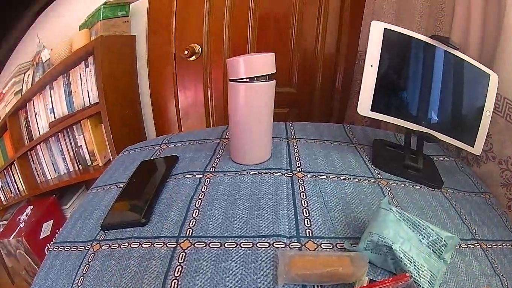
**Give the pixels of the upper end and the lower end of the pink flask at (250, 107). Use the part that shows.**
(253, 52) and (249, 164)

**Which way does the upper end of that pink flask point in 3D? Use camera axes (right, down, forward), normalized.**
x=0.01, y=-0.91, z=-0.42

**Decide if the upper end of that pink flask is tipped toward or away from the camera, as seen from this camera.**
toward the camera

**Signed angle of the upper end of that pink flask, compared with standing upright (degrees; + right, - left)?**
2

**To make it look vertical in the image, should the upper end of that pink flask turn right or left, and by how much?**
turn it 2° left

